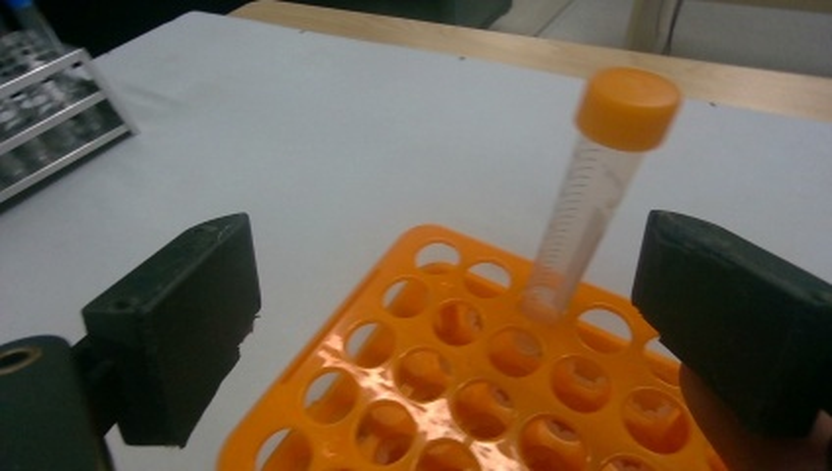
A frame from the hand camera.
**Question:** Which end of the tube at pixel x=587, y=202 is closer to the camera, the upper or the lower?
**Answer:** upper

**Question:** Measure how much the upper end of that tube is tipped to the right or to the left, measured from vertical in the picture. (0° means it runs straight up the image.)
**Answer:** right by 24°

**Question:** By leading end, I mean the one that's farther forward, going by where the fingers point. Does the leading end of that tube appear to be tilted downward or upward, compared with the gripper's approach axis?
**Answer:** down

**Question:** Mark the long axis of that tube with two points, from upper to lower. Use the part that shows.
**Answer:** x=645, y=71 and x=535, y=318

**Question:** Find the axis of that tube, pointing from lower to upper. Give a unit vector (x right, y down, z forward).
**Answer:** [0.02, -0.66, -0.75]

